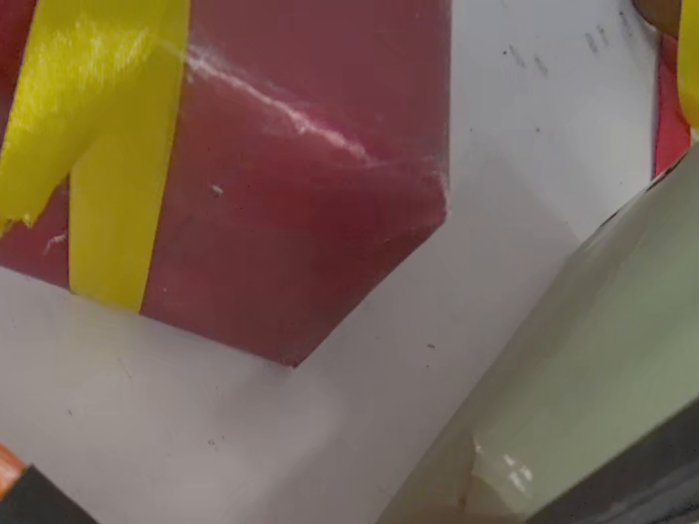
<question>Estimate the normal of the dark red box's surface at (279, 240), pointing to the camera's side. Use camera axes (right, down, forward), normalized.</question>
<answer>x=-0.03, y=0.80, z=-0.60</answer>
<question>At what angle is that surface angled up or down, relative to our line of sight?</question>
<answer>down by 52°</answer>
